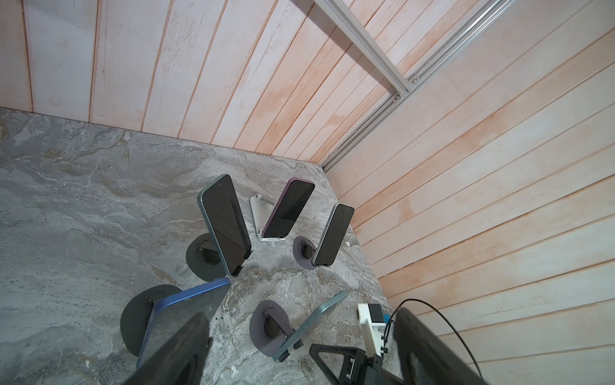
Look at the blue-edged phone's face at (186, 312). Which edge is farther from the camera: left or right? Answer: The right edge.
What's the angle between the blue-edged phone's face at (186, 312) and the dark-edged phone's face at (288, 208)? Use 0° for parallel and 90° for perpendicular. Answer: 11 degrees.
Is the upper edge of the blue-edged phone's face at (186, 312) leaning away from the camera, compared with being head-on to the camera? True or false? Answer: False.
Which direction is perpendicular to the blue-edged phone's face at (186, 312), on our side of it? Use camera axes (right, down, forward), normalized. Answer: x=0.59, y=0.66, z=-0.47
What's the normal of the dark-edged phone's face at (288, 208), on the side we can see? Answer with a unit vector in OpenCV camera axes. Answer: x=0.52, y=0.58, z=-0.62
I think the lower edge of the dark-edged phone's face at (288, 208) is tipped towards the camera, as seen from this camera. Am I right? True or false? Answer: False.
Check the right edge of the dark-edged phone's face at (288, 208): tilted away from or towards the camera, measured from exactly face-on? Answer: Away from the camera.
